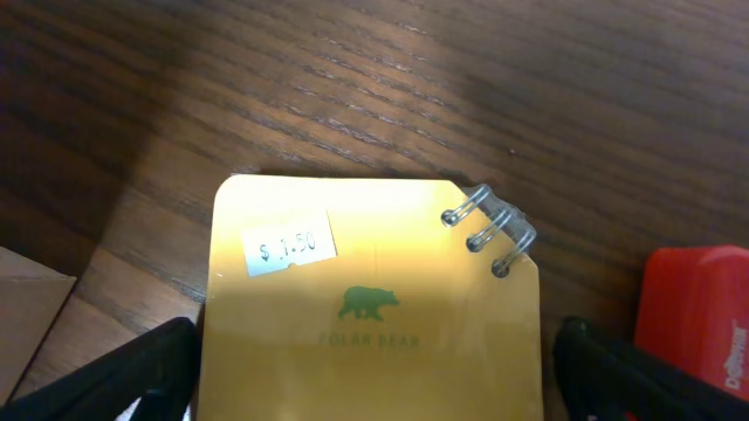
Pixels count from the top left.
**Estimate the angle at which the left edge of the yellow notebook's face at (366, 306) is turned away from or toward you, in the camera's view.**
1 degree toward

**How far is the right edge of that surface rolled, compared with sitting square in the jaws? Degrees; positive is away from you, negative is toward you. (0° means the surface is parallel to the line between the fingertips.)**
2

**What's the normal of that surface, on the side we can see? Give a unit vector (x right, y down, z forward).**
x=0.03, y=-0.17, z=-0.98

